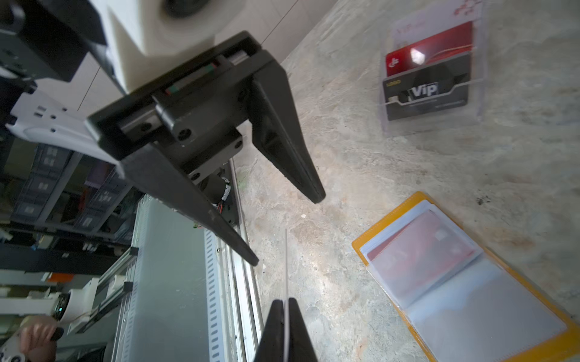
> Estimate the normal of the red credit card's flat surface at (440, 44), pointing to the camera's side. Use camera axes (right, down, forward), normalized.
(-0.61, 0.04, -0.79)
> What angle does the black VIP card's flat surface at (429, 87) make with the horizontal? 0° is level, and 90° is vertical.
62°
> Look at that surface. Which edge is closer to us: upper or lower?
The upper edge
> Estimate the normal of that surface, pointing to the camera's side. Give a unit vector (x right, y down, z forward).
(-0.45, 0.63, -0.63)
